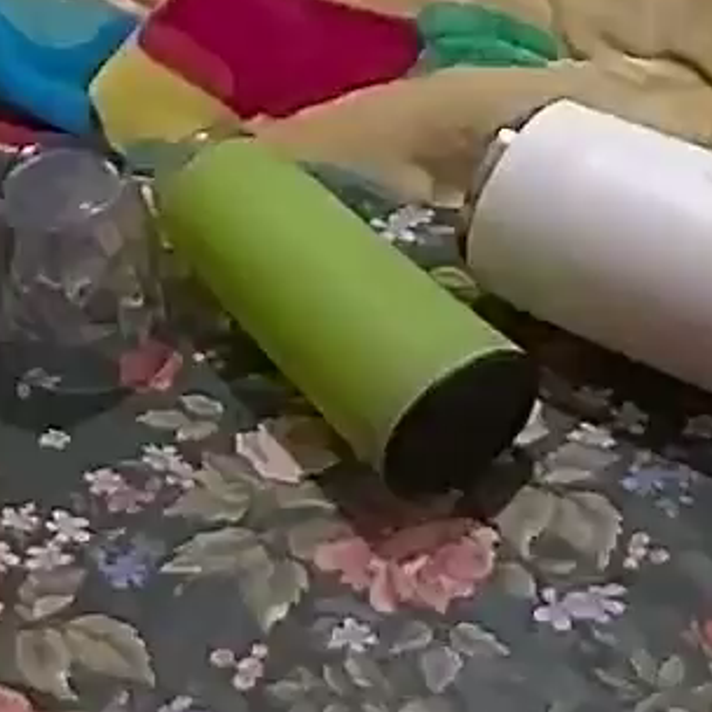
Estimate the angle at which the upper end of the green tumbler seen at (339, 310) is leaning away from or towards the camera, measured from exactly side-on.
37 degrees away from the camera
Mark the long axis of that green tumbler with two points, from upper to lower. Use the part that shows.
(190, 153) and (493, 461)
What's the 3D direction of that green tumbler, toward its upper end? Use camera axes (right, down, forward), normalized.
x=-0.56, y=-0.61, z=0.57
